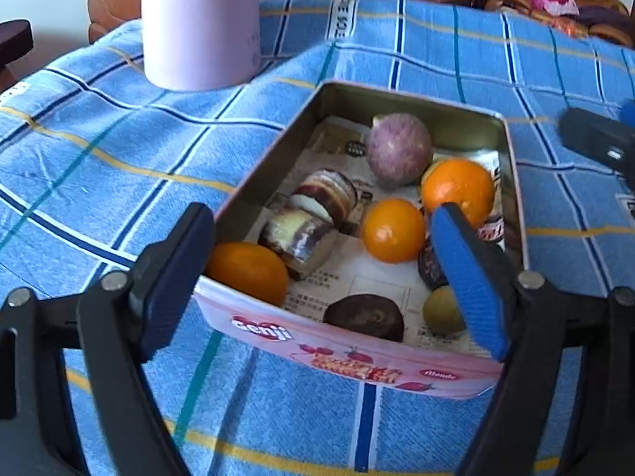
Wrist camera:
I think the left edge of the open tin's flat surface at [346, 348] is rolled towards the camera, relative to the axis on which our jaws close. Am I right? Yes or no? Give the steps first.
Normal (right, down, forward): (-0.33, 0.70, -0.63)
Line between the fingertips: (1.00, 0.00, 0.00)
Result: No.

